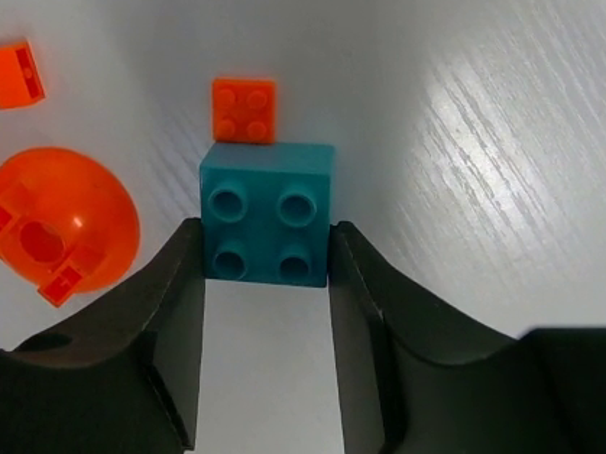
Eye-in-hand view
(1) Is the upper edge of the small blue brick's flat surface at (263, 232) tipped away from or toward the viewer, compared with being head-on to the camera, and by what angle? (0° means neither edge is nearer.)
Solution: 24 deg toward
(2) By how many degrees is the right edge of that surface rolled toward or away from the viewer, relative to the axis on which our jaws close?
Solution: 6 deg toward
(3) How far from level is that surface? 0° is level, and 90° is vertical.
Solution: 5 deg
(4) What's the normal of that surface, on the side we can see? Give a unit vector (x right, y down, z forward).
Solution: (-0.05, 0.40, -0.92)
